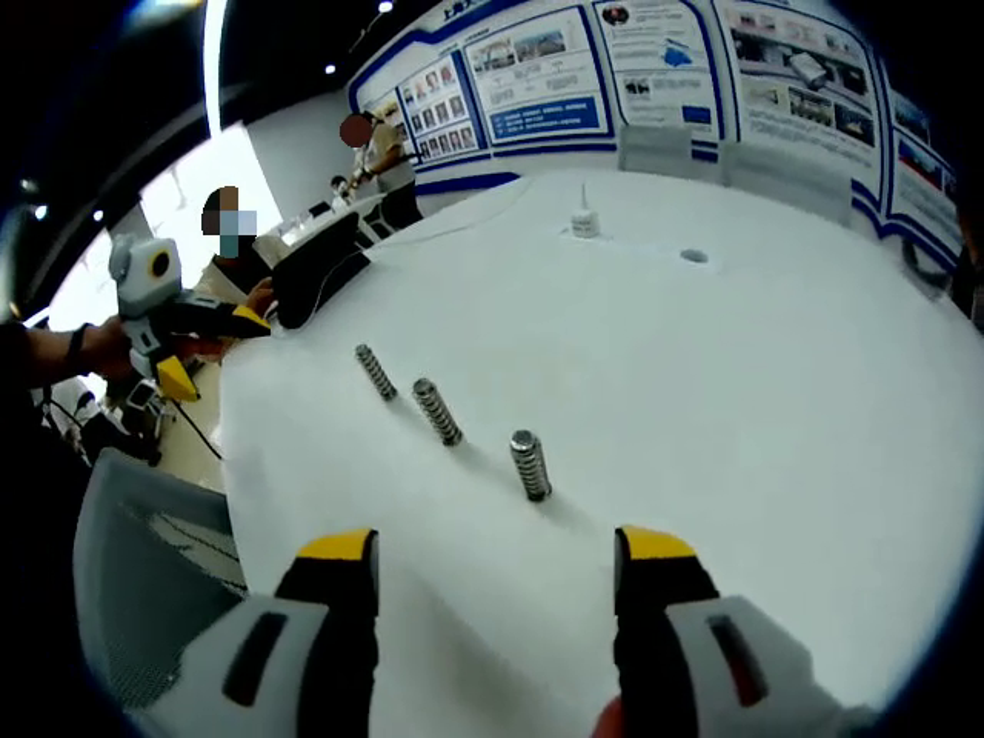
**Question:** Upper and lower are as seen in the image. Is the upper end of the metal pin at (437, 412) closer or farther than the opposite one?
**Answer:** Closer.

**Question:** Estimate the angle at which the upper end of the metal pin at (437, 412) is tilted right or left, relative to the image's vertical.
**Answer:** 32° left.

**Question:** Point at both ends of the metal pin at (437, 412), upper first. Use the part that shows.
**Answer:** (417, 380) and (457, 444)

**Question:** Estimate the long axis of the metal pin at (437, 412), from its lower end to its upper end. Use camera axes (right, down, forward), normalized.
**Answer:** x=-0.28, y=-0.72, z=-0.63

